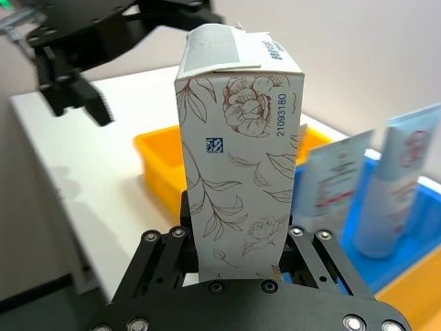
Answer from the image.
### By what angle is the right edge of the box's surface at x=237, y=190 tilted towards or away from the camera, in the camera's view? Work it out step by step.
Normal (right, down, forward): x=-0.04, y=0.51, z=-0.86
Result: 0°

